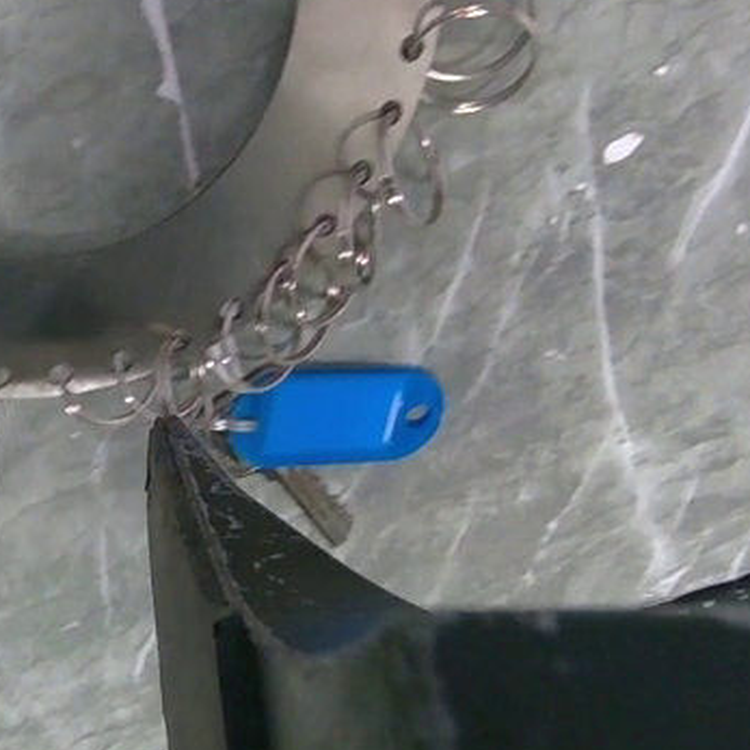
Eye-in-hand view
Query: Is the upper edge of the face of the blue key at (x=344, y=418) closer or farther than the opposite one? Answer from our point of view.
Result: Closer.
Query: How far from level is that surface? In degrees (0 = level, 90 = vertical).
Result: 8 deg.
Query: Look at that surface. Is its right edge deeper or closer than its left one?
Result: Deeper.
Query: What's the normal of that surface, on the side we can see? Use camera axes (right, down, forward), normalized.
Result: [0.49, 0.42, -0.76]
